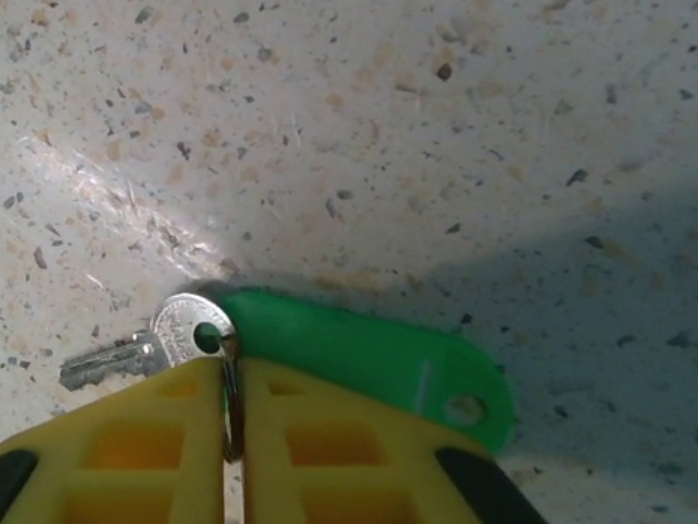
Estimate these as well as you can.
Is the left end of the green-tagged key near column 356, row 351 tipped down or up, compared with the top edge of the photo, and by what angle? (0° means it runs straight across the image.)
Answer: up by 18 degrees
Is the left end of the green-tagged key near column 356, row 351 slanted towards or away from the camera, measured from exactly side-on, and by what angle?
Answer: 0 degrees
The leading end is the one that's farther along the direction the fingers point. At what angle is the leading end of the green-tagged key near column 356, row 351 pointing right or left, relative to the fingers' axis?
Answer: left by 69 degrees
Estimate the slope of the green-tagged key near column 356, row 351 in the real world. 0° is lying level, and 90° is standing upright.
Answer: 0 degrees
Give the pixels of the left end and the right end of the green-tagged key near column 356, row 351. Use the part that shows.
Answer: column 216, row 305 and column 516, row 404
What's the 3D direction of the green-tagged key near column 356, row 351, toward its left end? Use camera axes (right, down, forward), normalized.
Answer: [-0.96, -0.27, 0.04]
